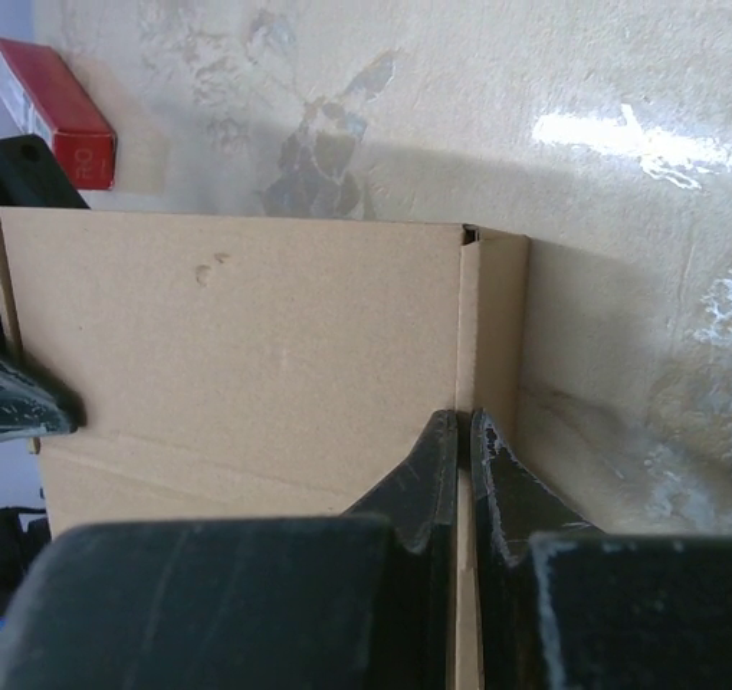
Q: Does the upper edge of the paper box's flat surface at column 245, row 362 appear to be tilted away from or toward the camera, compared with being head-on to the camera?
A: toward the camera
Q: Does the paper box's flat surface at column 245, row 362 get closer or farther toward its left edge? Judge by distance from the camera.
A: farther
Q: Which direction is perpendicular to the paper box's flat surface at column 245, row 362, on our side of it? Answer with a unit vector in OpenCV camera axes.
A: [-0.52, 0.20, -0.83]
